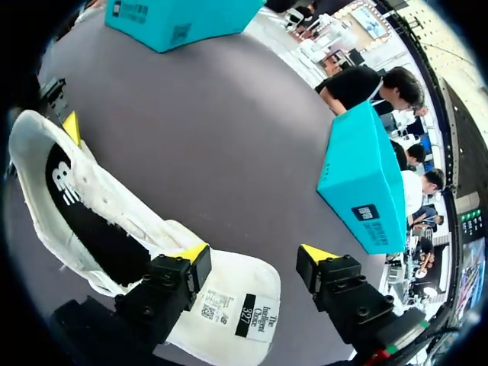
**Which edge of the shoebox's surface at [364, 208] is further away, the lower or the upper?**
Lower

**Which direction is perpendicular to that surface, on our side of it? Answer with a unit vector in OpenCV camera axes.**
(-0.48, 0.73, -0.48)

